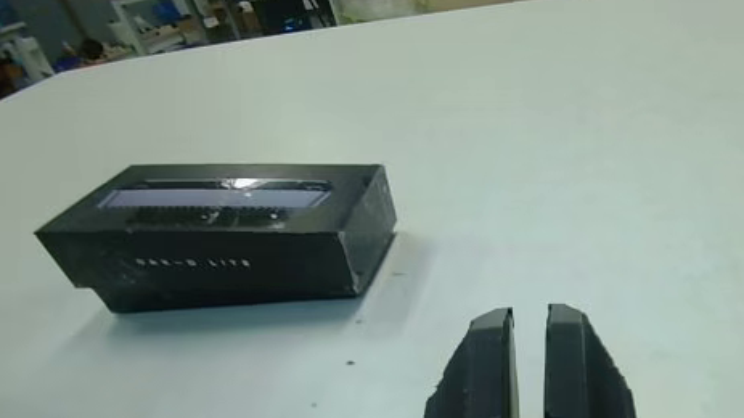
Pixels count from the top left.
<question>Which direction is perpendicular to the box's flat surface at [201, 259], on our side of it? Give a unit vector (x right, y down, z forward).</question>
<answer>x=-0.32, y=0.39, z=-0.86</answer>
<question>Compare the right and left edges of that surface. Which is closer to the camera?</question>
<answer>Right</answer>
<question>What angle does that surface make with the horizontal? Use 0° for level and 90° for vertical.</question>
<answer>82 degrees</answer>
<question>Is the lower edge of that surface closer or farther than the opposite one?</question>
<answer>Farther</answer>
